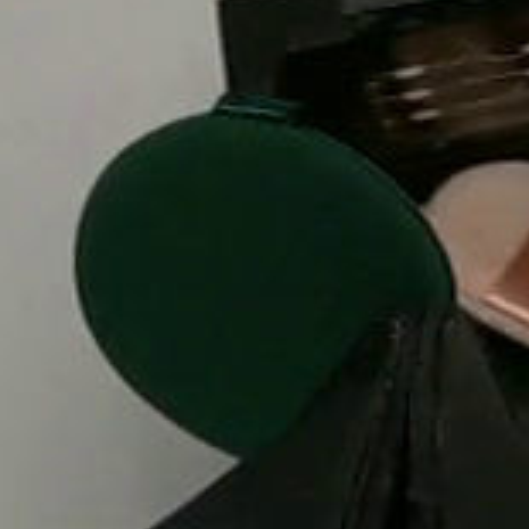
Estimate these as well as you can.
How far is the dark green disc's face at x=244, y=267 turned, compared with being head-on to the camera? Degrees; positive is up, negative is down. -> -21
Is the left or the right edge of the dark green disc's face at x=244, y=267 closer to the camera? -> the right edge
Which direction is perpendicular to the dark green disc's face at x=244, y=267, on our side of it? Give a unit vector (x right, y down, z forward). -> x=-0.45, y=0.32, z=-0.84
